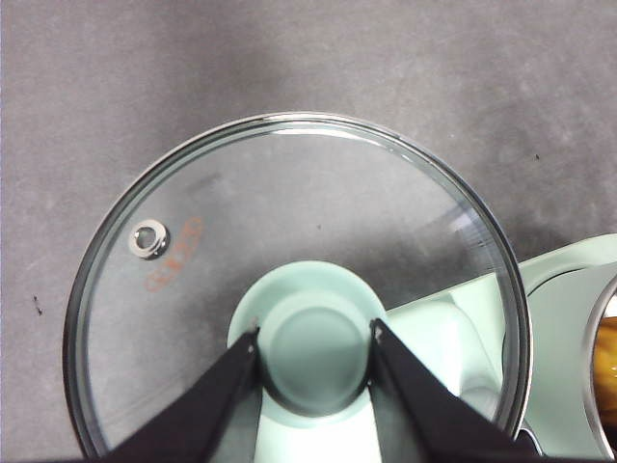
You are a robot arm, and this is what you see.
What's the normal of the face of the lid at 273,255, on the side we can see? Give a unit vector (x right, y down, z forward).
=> x=0.13, y=-0.21, z=-0.97
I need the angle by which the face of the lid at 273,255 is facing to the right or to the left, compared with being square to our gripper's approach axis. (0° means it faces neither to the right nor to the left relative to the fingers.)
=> 10 deg to the right
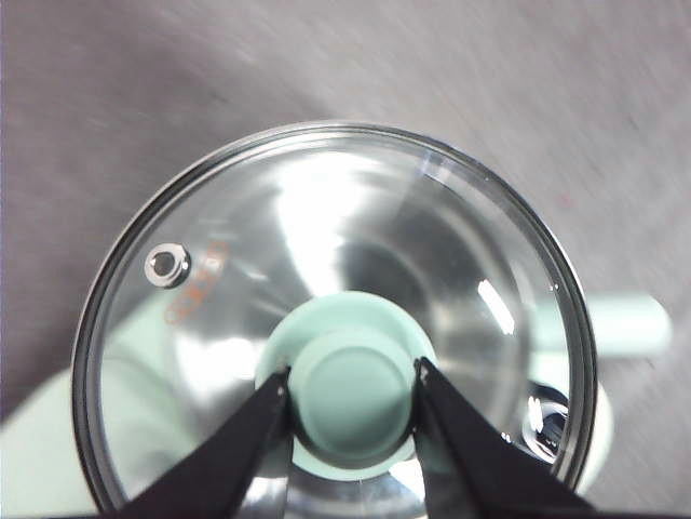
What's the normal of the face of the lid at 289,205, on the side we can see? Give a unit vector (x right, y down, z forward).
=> x=0.08, y=-0.10, z=-0.99
